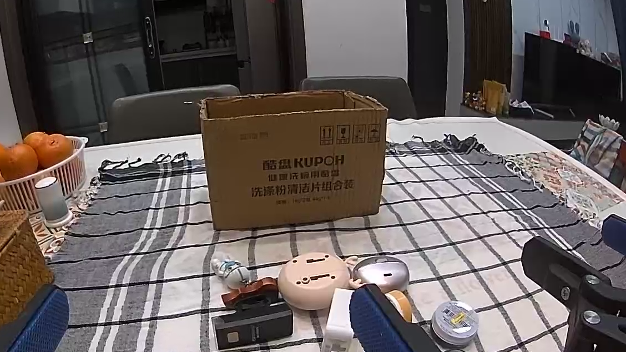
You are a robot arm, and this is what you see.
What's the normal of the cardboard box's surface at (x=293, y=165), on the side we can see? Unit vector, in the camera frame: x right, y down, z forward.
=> x=0.26, y=0.40, z=-0.88
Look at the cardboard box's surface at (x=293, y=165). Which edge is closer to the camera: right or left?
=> the left edge
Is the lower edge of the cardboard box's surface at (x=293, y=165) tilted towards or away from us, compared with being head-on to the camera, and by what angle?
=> away from us by 22 degrees
